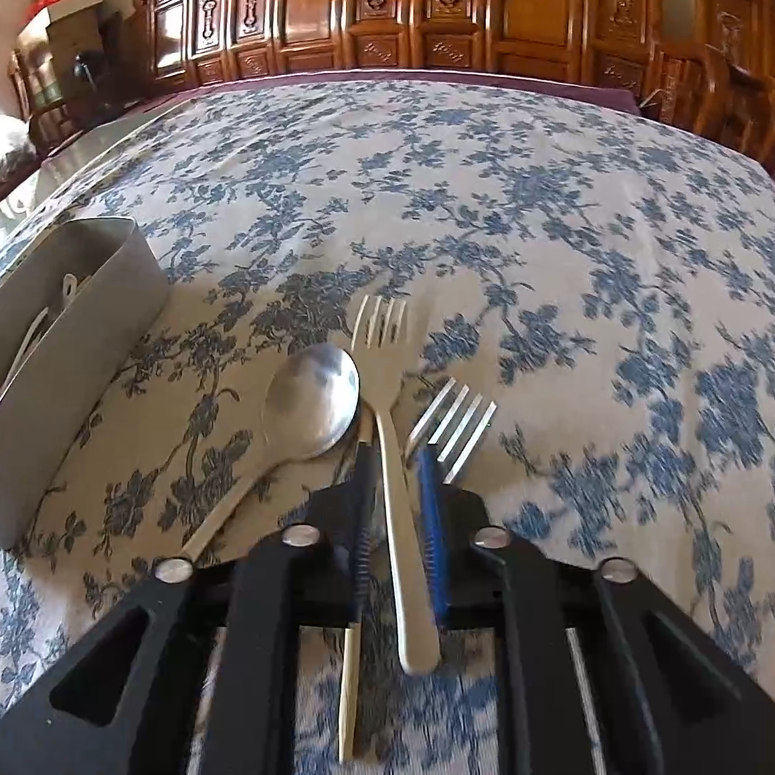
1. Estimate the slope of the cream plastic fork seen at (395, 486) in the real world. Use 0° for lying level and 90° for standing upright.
3 degrees
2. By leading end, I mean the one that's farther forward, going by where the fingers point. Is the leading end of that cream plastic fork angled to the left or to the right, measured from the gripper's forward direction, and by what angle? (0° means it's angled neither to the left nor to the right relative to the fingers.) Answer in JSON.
{"direction": "left", "degrees": 8}
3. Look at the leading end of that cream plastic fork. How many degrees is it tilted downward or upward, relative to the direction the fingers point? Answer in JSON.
{"direction": "up", "degrees": 33}
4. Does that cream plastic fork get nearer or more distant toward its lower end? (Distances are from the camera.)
Nearer
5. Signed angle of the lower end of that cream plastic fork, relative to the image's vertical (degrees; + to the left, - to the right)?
-8
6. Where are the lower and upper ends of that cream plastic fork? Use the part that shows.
(422, 674) and (371, 295)
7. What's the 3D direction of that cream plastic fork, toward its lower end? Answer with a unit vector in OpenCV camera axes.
(0.11, 0.79, -0.61)
